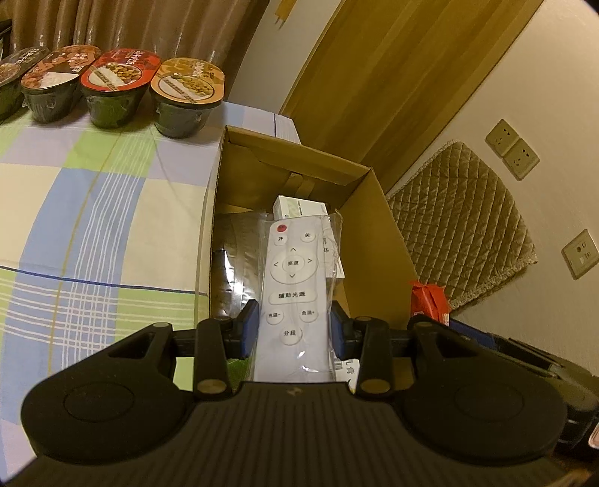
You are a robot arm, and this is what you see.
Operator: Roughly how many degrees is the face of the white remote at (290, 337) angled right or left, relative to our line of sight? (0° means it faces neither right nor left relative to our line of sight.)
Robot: Left by 8 degrees
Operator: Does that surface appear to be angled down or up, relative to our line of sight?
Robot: Up
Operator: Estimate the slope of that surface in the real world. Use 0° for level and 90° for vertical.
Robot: 31 degrees
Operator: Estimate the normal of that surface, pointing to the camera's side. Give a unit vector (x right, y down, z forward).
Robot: x=-0.10, y=-0.61, z=-0.79
